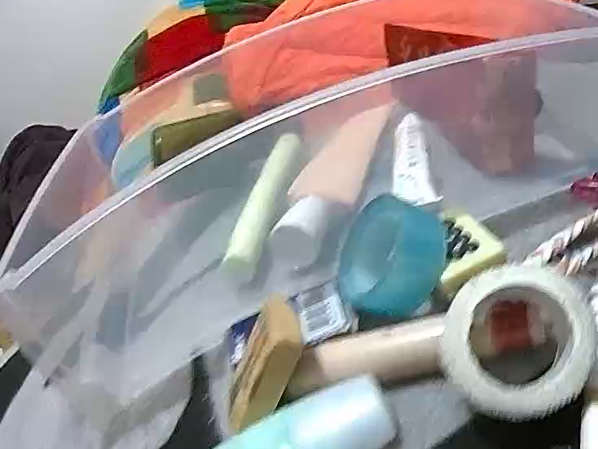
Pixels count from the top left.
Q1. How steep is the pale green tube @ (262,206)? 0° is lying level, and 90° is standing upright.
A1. 45°

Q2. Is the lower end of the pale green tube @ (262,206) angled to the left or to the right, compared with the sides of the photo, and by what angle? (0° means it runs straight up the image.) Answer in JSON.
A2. {"direction": "left", "degrees": 24}

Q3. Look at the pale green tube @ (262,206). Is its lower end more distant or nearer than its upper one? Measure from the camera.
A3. more distant

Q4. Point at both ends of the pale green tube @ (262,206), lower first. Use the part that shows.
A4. (232,279) and (297,135)

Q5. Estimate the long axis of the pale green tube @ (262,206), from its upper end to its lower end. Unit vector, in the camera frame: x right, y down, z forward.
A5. [-0.41, 0.81, 0.42]

